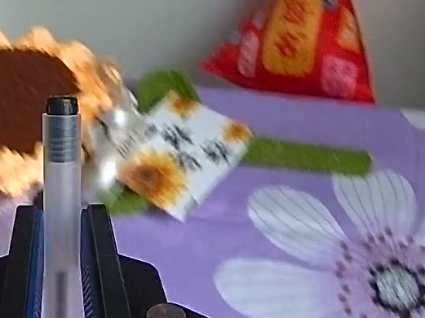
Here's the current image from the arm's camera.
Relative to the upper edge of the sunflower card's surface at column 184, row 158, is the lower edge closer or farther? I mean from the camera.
Closer
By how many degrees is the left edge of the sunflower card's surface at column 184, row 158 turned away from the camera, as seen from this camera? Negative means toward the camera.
-2
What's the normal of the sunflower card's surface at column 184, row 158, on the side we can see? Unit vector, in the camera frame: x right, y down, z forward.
x=0.06, y=-0.66, z=-0.75
